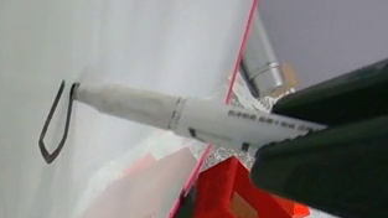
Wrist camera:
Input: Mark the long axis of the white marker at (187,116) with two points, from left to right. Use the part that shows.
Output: (75,92) and (317,144)
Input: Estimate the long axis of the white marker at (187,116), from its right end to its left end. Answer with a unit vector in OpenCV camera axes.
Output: x=-0.95, y=-0.27, z=0.16
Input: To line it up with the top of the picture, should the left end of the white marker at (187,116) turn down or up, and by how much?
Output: Turn it down by 12°.
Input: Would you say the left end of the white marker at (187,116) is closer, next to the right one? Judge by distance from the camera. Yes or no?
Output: No.
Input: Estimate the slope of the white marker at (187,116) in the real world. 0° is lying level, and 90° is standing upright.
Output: 42°.
